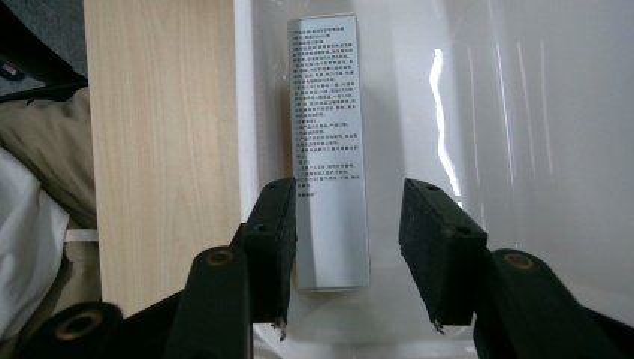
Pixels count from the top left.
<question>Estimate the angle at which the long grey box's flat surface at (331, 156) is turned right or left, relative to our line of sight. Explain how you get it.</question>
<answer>Normal (right, down, forward): x=-0.05, y=-0.08, z=-1.00
Result: 1 deg left.</answer>
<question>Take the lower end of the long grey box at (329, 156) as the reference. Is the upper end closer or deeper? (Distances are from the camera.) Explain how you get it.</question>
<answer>Ends: upper (321, 16); lower (337, 289)
Axis, lower to upper (right, down, forward): x=-0.05, y=-1.00, z=0.08
Result: Deeper.</answer>
